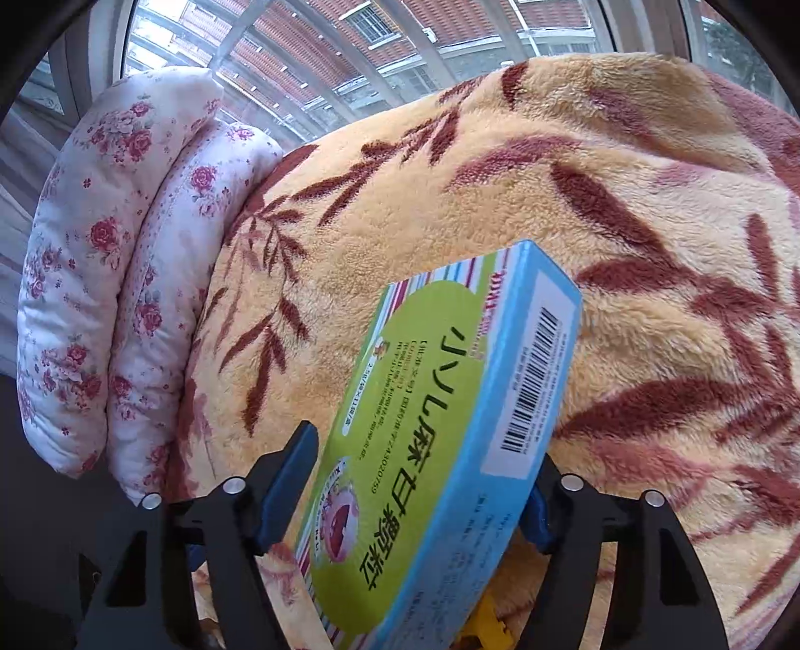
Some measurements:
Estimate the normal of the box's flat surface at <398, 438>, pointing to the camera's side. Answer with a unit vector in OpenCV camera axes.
[-0.81, -0.39, -0.44]
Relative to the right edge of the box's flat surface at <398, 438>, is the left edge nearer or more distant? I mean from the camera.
more distant
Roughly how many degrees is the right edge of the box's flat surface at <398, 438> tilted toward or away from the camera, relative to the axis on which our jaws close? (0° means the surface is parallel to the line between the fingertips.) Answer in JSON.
{"direction": "toward", "degrees": 54}
